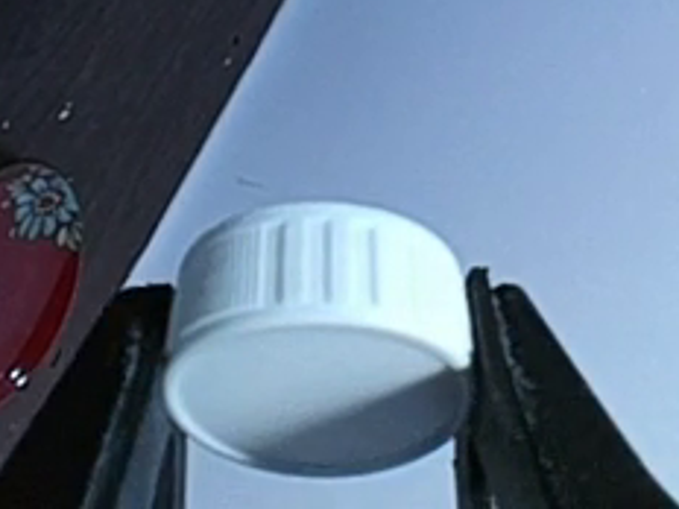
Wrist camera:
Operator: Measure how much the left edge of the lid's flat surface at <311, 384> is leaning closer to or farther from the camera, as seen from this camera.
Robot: Farther by 2 degrees.
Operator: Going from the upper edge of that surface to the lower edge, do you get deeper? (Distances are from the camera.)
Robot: Yes.
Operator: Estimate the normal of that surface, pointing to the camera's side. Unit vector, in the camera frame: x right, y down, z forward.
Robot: [0.01, 0.73, -0.68]
